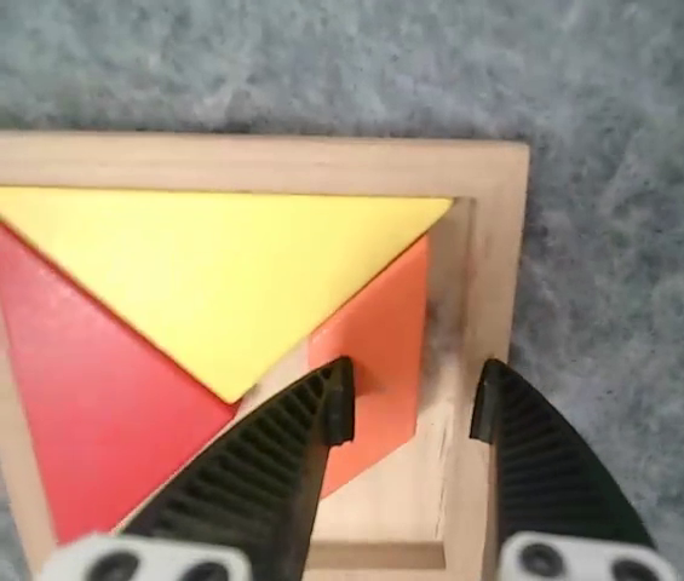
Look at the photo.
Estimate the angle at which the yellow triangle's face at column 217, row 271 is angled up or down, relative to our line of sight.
21 degrees down
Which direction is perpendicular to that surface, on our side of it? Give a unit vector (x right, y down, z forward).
(-0.07, 0.37, -0.93)
